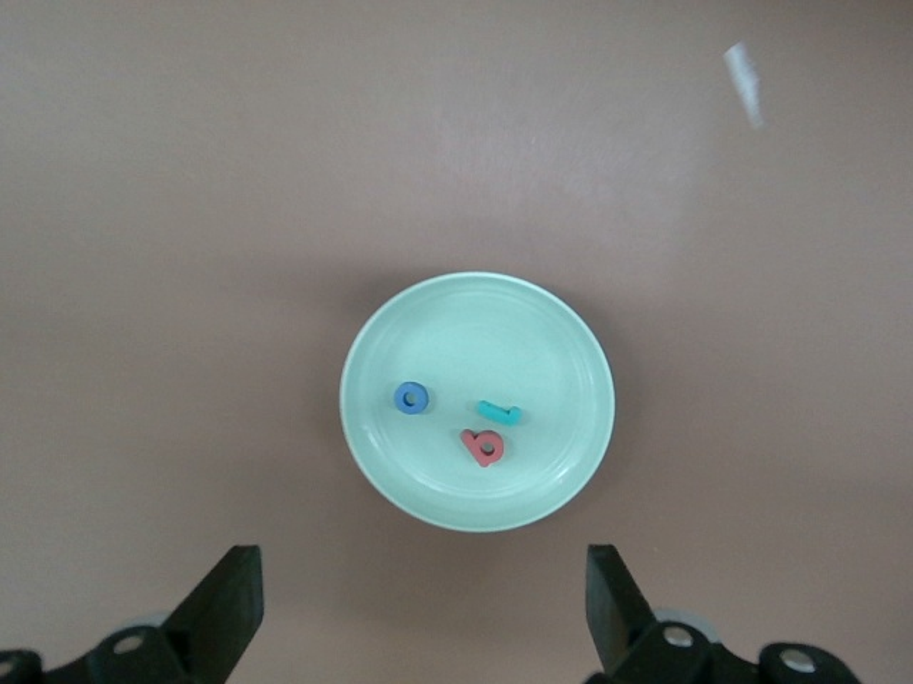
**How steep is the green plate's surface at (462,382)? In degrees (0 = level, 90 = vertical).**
1°

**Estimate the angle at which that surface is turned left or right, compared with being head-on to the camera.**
4° left

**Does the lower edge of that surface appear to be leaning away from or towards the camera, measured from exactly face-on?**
away from the camera

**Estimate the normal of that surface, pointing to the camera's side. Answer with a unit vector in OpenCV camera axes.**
[-0.08, 0.20, -0.98]

